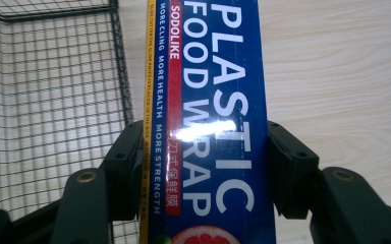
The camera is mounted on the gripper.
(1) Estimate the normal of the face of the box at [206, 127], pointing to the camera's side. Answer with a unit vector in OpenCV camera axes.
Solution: [0.17, -0.25, -0.95]
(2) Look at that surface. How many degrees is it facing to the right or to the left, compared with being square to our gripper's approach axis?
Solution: To the right by 7°.
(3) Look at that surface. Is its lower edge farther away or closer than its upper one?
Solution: Closer.
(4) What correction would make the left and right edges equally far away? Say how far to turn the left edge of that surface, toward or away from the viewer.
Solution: Turn it away from the viewer by 13°.
